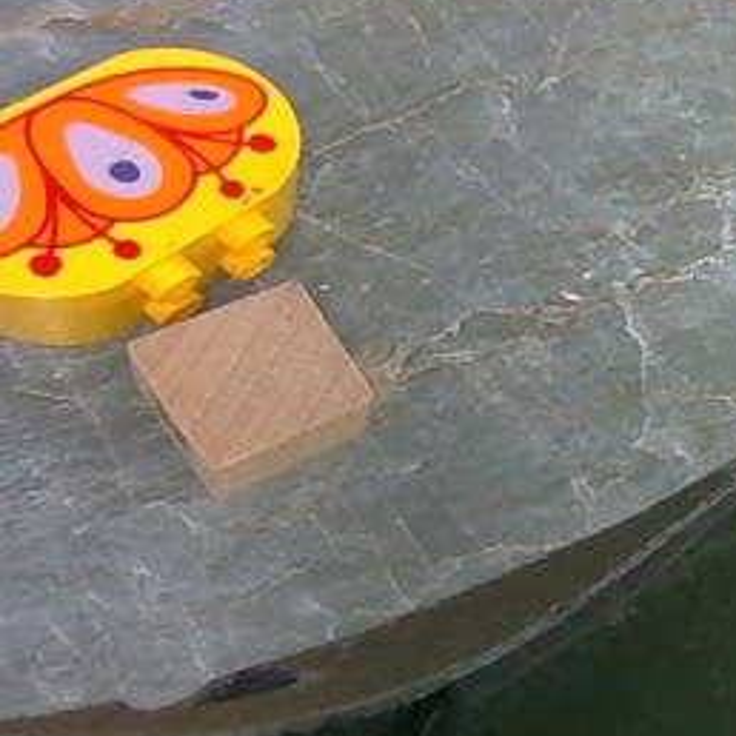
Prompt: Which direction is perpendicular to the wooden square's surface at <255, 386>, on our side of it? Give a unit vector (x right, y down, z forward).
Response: [-0.01, -0.24, -0.97]

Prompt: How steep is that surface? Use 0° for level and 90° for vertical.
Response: 4 degrees

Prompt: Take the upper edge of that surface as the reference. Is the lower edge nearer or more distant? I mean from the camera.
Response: nearer

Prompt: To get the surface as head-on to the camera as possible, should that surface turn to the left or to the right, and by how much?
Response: turn it 4 degrees to the right

